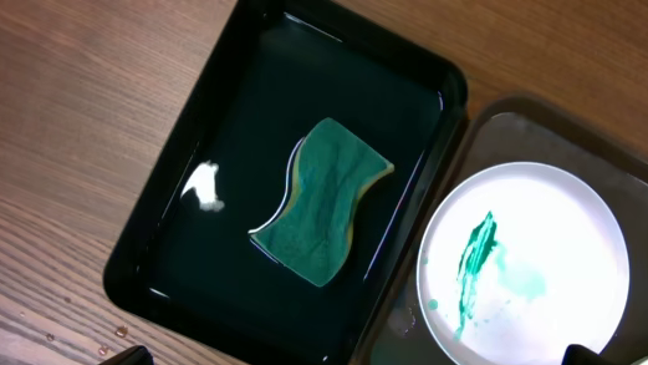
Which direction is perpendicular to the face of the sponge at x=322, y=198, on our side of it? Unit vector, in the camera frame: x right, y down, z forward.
x=0.01, y=-0.12, z=-0.99

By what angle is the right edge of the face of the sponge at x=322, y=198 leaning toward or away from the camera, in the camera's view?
1° away

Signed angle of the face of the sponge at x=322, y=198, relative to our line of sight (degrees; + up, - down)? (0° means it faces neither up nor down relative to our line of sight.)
5

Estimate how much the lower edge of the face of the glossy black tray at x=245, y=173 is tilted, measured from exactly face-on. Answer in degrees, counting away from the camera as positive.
-9

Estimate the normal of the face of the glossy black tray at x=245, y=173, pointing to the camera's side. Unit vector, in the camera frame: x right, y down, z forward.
x=0.02, y=-0.13, z=-0.99

